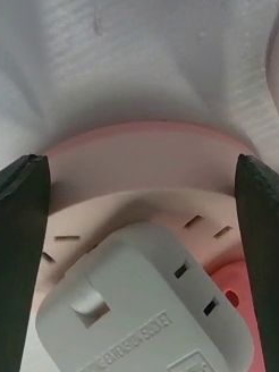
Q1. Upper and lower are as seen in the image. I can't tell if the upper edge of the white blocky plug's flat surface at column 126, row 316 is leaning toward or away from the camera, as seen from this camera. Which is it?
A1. toward

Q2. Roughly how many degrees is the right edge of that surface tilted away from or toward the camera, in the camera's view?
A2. toward by 17°

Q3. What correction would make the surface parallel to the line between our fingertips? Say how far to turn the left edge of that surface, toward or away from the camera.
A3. turn it toward the camera by 13°

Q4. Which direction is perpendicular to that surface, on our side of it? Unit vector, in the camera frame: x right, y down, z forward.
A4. x=-0.24, y=0.19, z=-0.95

